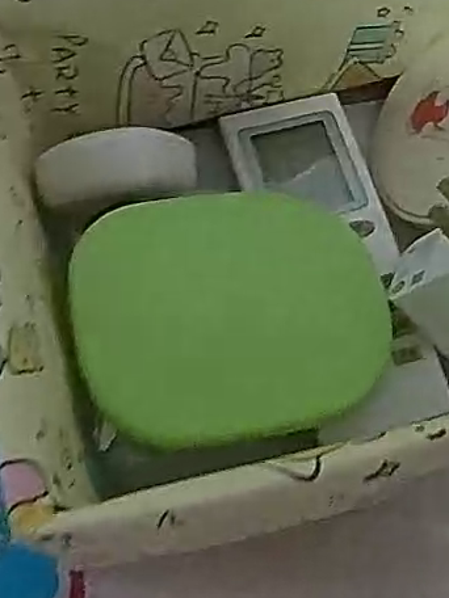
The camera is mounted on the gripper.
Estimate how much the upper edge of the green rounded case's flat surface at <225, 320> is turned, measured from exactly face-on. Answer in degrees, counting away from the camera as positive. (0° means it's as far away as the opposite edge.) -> 23
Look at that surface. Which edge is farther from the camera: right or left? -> right
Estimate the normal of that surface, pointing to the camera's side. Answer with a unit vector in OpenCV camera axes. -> x=0.21, y=-0.40, z=-0.89
